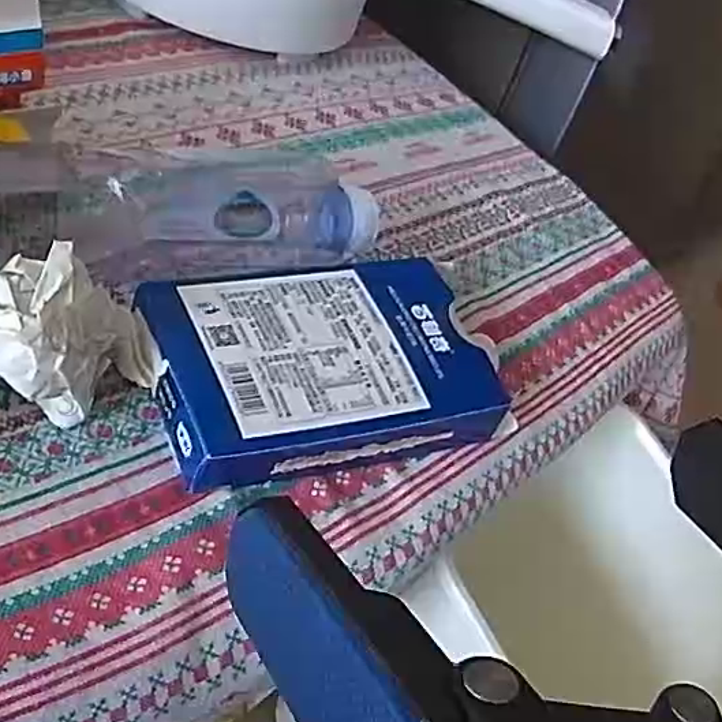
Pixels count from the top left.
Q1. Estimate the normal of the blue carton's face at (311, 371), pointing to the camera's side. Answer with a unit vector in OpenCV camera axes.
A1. (0.42, -0.63, -0.66)

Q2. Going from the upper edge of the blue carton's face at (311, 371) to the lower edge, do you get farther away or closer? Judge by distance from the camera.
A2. Closer

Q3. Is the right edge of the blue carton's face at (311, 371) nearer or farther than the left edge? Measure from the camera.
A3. Farther

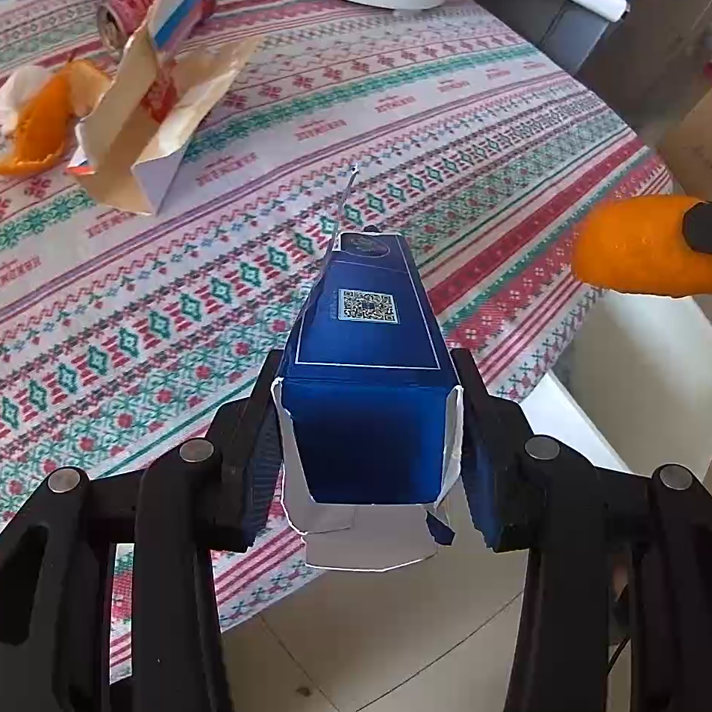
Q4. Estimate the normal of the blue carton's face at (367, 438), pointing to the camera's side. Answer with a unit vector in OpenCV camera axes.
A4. (0.03, 0.38, -0.93)

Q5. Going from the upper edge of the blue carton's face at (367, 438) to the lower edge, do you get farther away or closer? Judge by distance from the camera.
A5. Farther away

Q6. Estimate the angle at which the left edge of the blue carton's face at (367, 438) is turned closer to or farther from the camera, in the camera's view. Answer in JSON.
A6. {"direction": "closer", "degrees": 4}

